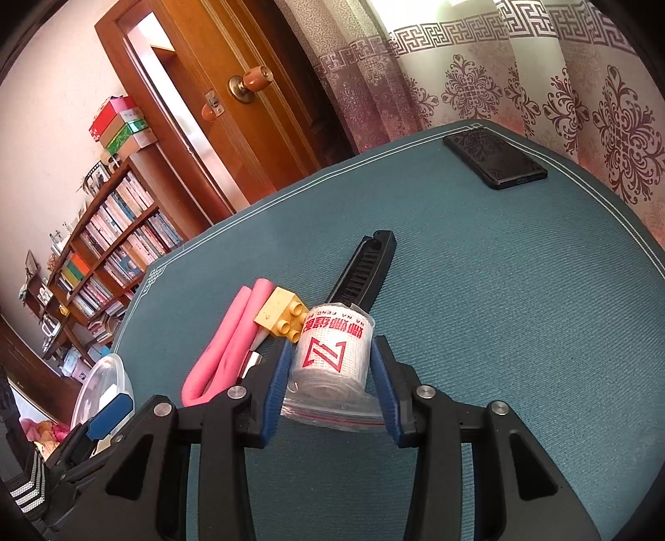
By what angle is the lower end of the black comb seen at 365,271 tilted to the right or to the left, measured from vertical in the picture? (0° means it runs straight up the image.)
to the left by 28°
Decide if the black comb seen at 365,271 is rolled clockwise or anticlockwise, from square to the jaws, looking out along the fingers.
clockwise
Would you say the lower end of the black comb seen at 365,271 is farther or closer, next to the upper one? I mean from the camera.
closer
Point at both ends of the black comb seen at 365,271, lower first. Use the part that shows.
343,312 and 388,229
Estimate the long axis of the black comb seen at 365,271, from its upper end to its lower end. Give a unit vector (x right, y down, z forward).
[-0.48, 0.80, -0.35]
